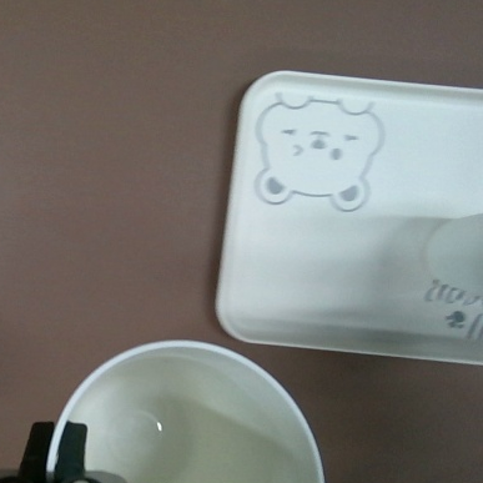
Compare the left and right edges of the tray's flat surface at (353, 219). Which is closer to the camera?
left
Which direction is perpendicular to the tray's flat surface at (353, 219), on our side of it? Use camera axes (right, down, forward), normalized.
x=0.29, y=0.03, z=-0.96
